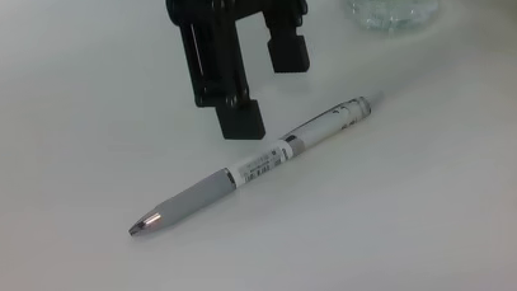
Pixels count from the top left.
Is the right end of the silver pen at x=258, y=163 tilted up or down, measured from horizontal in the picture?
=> up
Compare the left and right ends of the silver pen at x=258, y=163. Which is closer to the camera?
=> the left end
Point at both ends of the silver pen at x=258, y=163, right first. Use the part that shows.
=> x=382, y=94 and x=130, y=235
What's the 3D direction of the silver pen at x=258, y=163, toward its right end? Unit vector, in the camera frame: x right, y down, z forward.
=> x=0.85, y=-0.46, z=0.26
